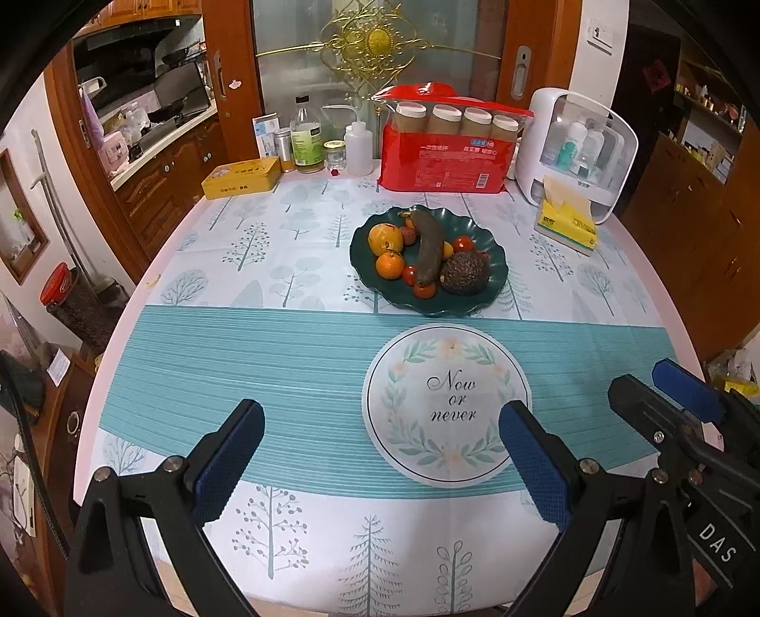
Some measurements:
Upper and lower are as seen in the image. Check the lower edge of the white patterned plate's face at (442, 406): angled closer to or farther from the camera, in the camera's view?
Closer.
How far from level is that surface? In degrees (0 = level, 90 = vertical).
0°.
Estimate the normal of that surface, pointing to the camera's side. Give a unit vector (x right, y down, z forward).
[0.02, -0.61, -0.79]
